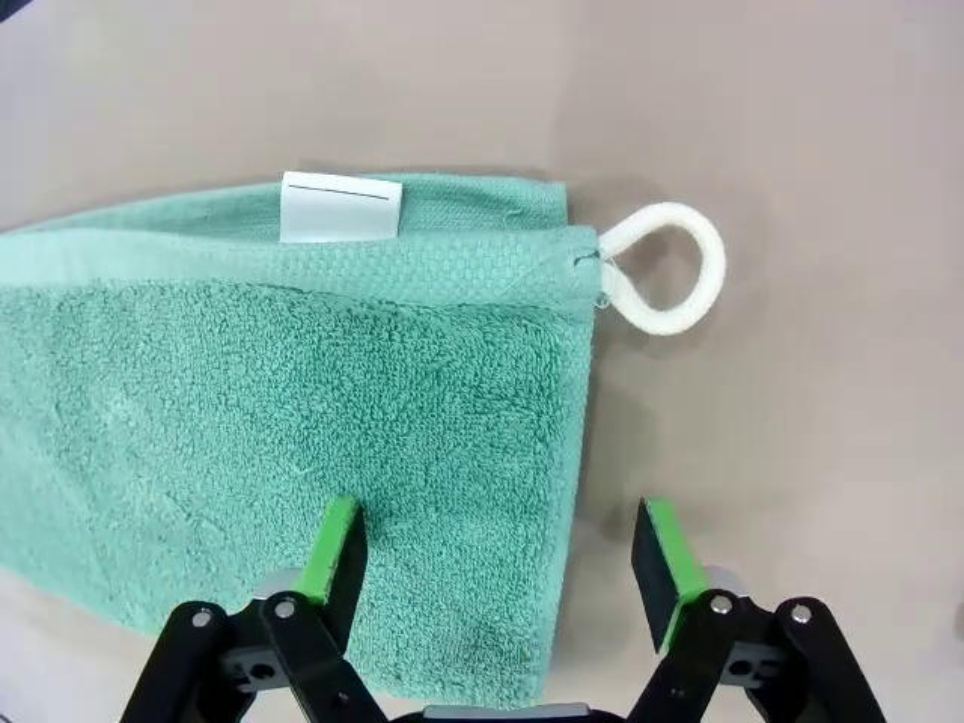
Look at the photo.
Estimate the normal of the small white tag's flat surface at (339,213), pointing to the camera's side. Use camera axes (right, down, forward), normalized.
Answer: (-0.17, 0.17, -0.97)
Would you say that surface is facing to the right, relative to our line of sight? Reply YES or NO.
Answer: NO
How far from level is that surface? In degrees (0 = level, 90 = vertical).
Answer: 8 degrees
